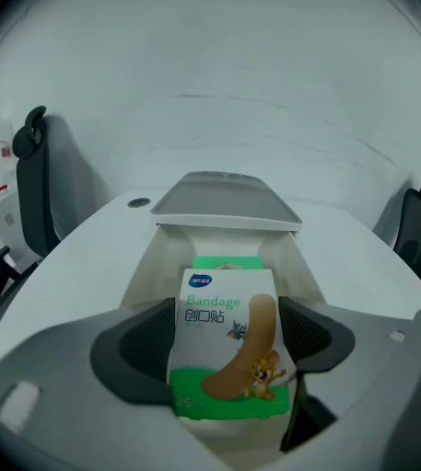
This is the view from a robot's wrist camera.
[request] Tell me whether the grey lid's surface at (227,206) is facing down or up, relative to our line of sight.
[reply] up
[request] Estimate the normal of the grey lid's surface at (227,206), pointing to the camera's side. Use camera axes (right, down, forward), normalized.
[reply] [0.01, -0.80, -0.60]
